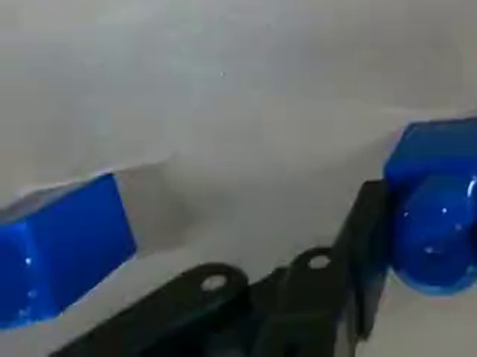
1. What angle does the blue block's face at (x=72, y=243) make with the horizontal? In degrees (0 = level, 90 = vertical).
80 degrees
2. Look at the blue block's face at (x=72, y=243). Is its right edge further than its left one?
yep
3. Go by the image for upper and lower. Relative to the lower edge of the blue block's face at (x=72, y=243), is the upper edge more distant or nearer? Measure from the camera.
more distant
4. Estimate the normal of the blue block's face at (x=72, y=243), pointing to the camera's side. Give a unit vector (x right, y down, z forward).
[0.88, -0.31, -0.37]
